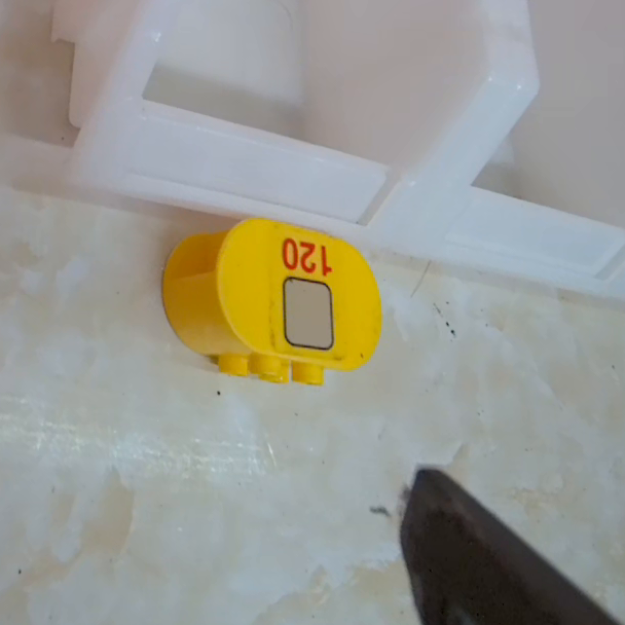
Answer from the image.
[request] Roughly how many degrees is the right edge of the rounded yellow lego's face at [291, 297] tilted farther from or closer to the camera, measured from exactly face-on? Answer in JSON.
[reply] {"direction": "farther", "degrees": 40}
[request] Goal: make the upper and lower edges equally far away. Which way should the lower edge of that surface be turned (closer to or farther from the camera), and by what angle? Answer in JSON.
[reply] {"turn": "farther", "degrees": 6}
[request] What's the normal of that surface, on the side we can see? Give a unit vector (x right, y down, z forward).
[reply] [0.66, -0.07, -0.75]
